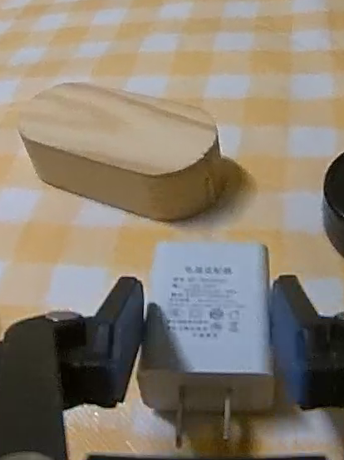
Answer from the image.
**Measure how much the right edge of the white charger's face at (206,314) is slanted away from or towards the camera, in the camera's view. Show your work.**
Normal (right, down, forward): [-0.06, -0.68, -0.73]
Result: towards by 1 degree

